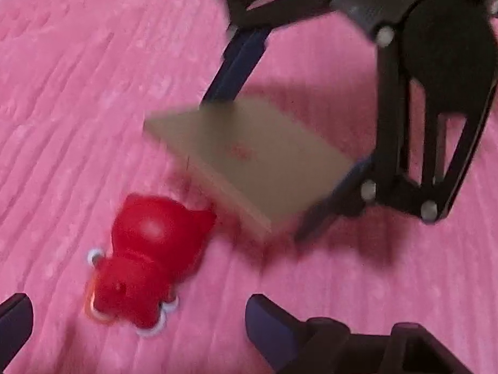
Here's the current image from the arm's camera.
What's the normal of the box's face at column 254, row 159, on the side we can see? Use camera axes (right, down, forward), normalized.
(0.24, -0.75, -0.61)
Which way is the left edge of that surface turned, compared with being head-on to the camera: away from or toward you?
toward
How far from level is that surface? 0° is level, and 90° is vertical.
17°
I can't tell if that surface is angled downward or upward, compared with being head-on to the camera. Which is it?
up
